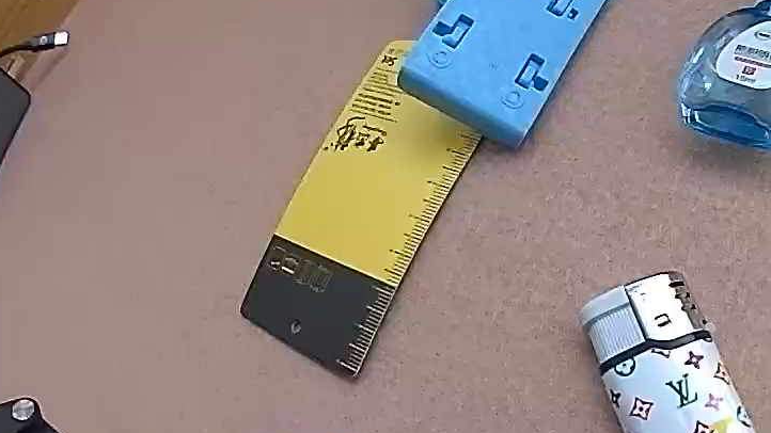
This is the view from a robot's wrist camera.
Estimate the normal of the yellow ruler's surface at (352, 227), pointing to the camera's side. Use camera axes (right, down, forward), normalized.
x=-0.50, y=-0.44, z=-0.75
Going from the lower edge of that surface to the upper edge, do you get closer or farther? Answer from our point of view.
Farther.
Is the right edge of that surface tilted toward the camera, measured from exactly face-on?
Yep.
